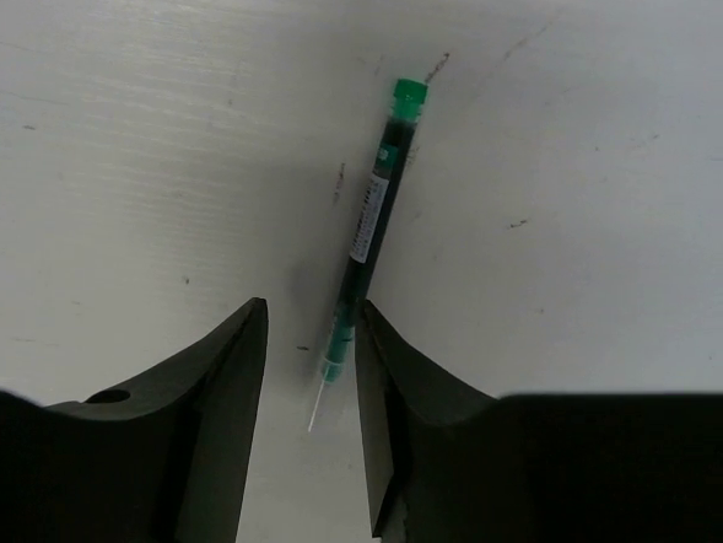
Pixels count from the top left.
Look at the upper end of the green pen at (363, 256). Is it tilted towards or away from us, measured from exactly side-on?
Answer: Towards us
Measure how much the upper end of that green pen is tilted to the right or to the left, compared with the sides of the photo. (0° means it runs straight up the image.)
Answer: To the right by 16 degrees
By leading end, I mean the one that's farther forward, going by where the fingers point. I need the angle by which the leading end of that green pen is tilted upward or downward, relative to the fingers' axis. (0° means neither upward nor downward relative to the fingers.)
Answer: Upward by 70 degrees
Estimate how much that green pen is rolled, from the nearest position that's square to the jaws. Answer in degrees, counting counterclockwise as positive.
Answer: -12
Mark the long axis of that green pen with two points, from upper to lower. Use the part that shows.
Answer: (413, 80) and (313, 430)
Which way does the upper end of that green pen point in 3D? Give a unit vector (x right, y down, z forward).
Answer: [0.24, -0.82, -0.51]
